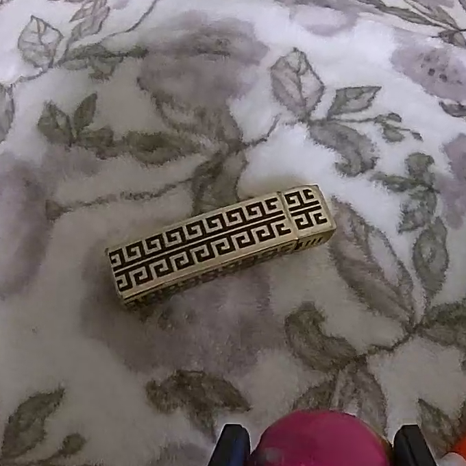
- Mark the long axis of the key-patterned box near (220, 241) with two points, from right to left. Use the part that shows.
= (329, 204) and (113, 285)
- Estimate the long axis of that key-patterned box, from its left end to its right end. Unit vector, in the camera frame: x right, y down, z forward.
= (0.92, -0.33, 0.19)
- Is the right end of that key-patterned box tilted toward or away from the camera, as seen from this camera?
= away
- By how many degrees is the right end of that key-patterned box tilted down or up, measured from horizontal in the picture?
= up by 21°
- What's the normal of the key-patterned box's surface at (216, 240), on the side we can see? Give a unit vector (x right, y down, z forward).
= (0.07, -0.35, -0.94)
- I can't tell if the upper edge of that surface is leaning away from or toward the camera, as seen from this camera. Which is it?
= away
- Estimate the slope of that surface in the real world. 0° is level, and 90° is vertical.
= 3°
